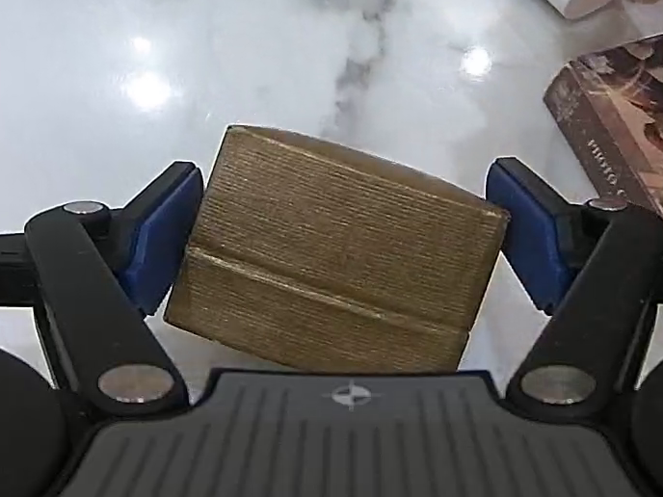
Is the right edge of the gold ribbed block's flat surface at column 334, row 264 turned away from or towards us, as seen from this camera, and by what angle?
towards us by 3 degrees

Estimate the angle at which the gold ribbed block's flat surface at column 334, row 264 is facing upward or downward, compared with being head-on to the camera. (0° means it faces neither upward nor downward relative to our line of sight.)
downward by 4 degrees

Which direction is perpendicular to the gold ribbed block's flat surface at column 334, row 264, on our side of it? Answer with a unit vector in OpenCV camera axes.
x=-0.05, y=0.05, z=-1.00

